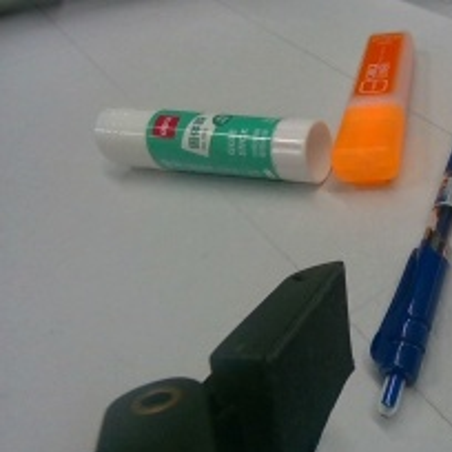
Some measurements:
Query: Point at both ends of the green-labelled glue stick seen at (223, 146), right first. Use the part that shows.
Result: (330, 155) and (94, 135)
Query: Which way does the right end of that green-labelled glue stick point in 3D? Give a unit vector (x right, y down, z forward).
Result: (0.82, 0.09, -0.57)
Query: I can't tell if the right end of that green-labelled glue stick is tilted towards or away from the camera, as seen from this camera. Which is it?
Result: Towards
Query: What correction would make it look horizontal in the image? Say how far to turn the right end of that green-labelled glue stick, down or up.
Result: Turn it 5 degrees up
